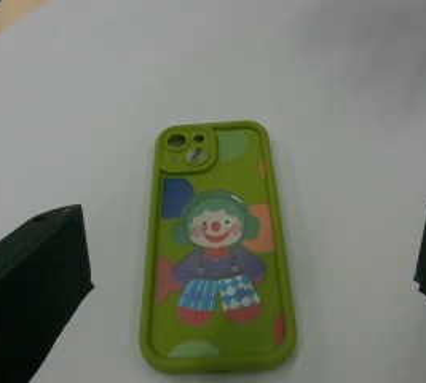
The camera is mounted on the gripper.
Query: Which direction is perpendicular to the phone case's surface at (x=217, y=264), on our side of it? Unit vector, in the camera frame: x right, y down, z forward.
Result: x=-0.10, y=-0.54, z=-0.84
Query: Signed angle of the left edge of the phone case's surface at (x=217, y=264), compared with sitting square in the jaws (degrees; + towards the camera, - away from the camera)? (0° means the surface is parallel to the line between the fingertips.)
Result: -4
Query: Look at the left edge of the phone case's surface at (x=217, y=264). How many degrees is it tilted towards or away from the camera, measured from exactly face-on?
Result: 6° away from the camera
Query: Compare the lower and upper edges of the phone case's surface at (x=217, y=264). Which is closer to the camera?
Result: the lower edge
